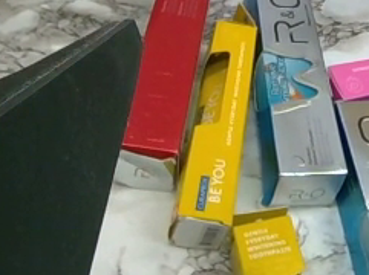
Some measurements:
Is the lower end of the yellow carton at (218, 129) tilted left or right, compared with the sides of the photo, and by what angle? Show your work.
Ends: lower (202, 247); upper (233, 22)
Result: left by 8°
